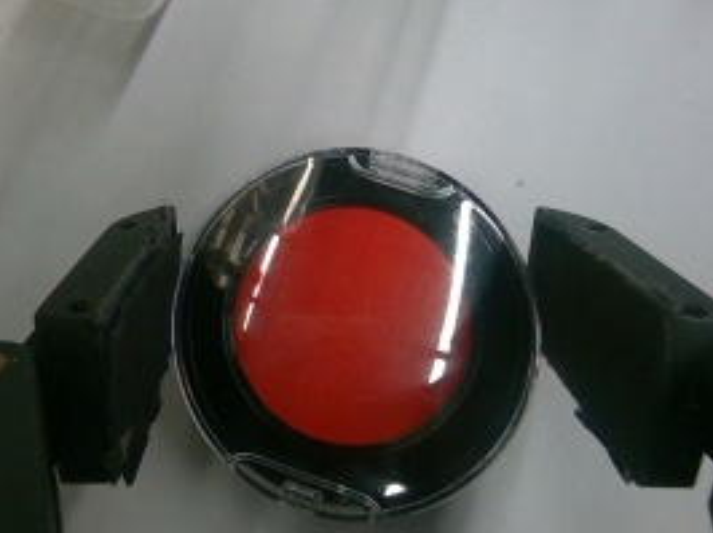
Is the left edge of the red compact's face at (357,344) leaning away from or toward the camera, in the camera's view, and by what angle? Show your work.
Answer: Normal (right, down, forward): [0.10, -0.19, -0.98]
Result: 6° toward the camera
